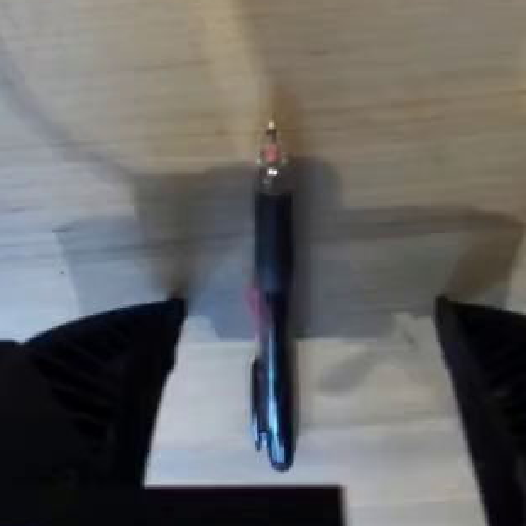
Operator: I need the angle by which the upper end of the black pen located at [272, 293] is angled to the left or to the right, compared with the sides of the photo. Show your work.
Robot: Ends: upper [273, 122]; lower [271, 469]
Result: 0 degrees
